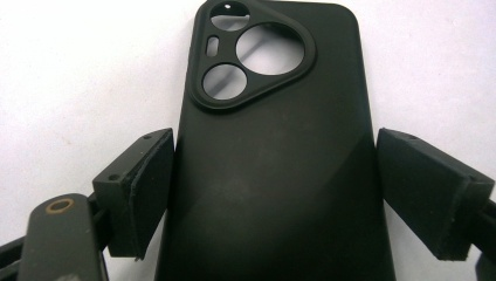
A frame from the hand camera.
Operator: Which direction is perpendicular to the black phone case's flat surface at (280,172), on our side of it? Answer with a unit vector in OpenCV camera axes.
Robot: (-0.01, -0.33, -0.94)
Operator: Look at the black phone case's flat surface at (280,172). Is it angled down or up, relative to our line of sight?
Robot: Up
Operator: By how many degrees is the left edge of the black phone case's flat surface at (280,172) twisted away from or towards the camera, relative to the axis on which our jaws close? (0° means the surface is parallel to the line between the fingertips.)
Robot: 1° away
